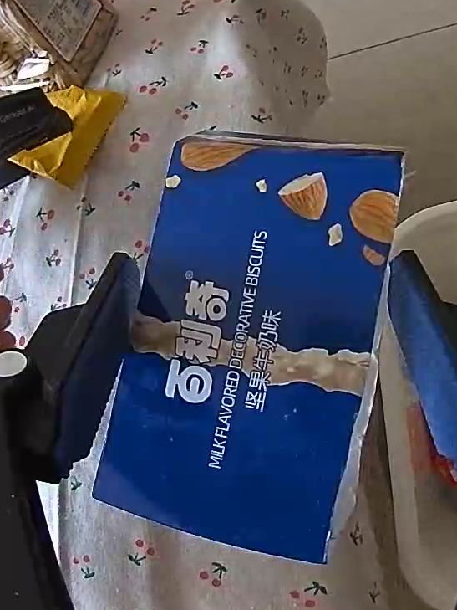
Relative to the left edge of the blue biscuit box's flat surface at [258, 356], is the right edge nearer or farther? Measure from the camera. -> Nearer.
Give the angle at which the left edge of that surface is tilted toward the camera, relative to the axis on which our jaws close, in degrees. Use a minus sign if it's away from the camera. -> -11
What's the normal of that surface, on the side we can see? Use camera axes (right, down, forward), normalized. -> [-0.26, -0.11, -0.96]
